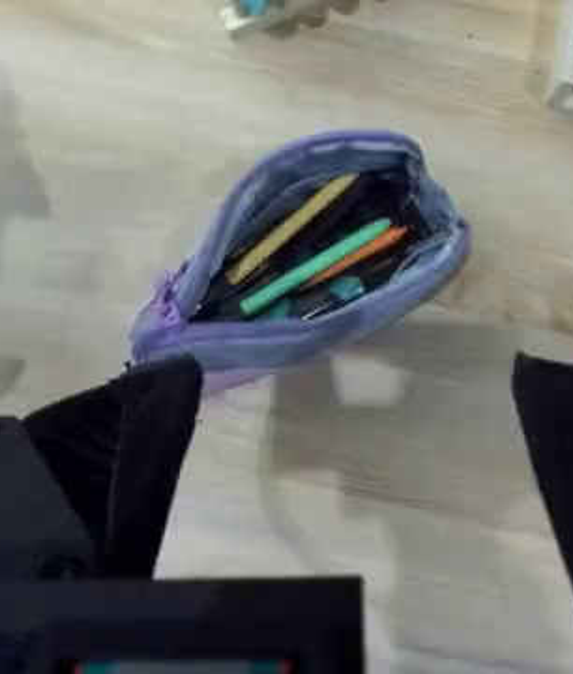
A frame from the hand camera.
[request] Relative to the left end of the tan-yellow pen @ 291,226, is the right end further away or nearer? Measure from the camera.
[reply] Further away.
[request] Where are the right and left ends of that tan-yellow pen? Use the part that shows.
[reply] 354,172 and 228,280
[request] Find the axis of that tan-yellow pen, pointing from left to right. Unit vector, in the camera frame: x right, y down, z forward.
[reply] [0.74, -0.67, 0.11]
